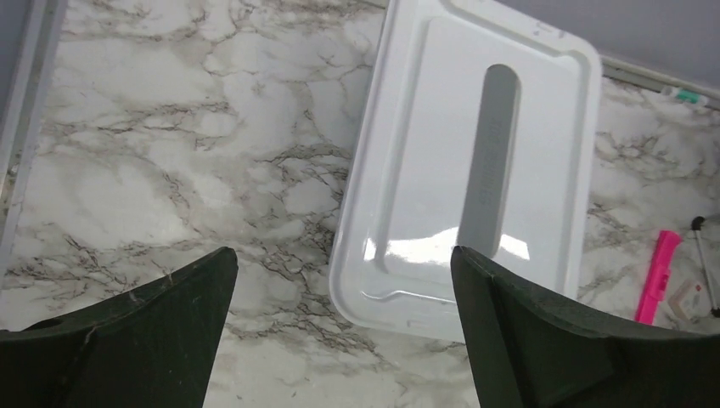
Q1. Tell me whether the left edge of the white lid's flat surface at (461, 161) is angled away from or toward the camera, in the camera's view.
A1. toward

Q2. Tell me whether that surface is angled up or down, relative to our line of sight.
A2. up

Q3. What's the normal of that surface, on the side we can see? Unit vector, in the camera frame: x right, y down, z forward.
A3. [0.26, -0.10, -0.96]

